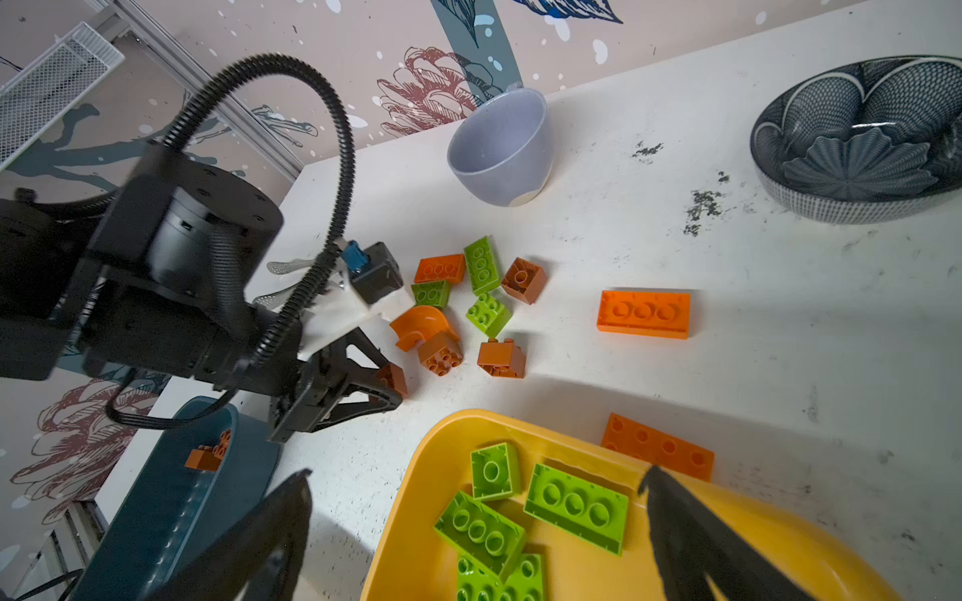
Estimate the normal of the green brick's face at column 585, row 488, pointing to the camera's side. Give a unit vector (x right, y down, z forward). x=-0.44, y=-0.50, z=-0.75
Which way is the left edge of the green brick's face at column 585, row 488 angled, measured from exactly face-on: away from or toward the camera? away from the camera
